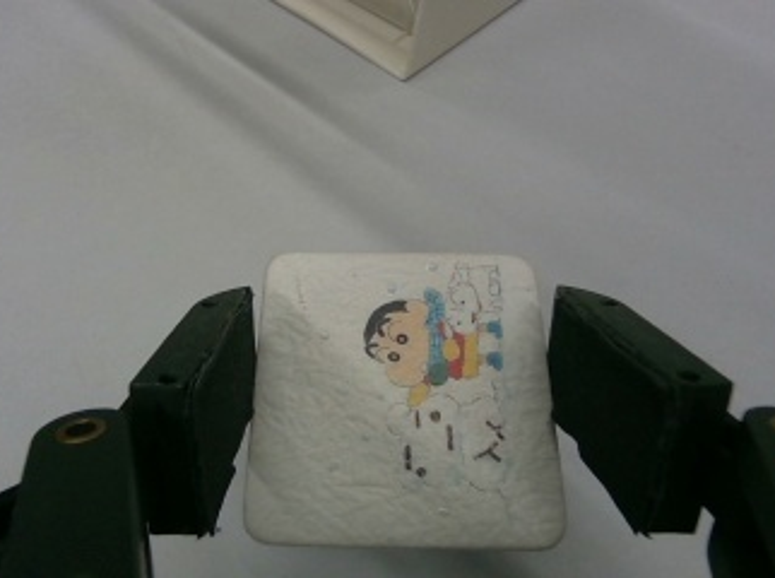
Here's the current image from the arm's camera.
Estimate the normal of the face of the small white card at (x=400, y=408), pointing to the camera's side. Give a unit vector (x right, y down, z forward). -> [0.02, -0.39, -0.92]
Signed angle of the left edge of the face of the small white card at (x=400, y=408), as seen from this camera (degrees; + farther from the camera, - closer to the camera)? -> -2
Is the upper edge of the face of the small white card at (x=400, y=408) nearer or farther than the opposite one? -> farther
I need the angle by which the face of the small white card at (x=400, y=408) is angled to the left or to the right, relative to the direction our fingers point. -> left by 3 degrees
